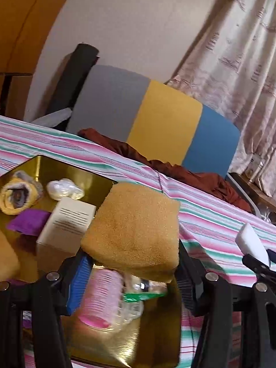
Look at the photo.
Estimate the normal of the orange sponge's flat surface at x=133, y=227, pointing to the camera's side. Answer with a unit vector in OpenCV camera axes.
[0.09, -0.75, -0.65]

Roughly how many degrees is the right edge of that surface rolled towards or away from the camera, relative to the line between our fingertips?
3° away

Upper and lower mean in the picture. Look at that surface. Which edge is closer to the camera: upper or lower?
lower

